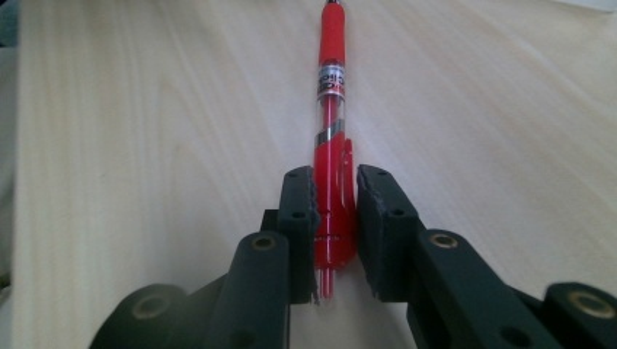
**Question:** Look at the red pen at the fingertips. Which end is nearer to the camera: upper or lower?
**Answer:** The lower end.

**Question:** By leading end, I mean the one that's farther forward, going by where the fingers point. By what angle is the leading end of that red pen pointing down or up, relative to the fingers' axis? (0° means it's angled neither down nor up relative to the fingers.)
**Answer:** 46° up.

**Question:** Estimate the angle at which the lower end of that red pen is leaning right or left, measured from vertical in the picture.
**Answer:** 1° right.

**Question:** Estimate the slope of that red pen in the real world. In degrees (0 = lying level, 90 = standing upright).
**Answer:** 1°.

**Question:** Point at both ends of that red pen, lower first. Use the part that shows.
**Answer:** (334,299) and (331,0)

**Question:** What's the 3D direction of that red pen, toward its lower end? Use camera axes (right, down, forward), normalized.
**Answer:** x=-0.02, y=0.90, z=-0.44

